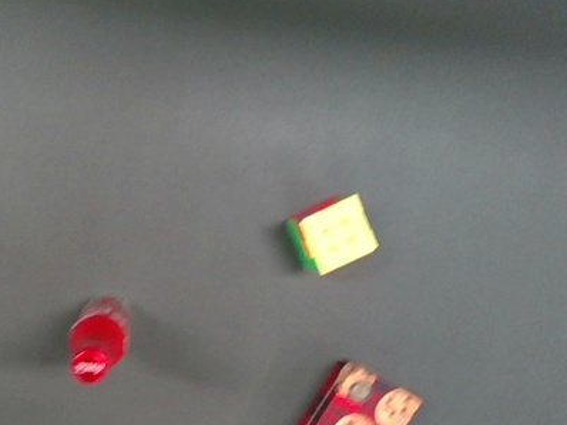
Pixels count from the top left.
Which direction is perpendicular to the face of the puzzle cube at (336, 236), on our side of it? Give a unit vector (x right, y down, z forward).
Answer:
(0.23, 0.01, -0.97)
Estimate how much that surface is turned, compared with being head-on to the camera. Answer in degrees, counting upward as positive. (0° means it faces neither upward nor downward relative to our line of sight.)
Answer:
-3
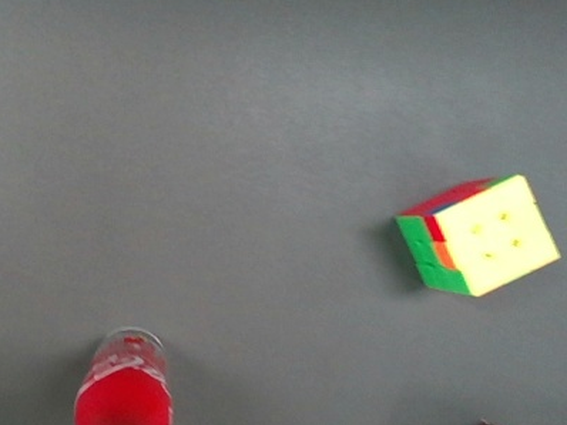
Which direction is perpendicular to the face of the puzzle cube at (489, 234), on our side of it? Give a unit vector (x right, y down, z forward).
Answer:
(0.23, -0.04, -0.97)
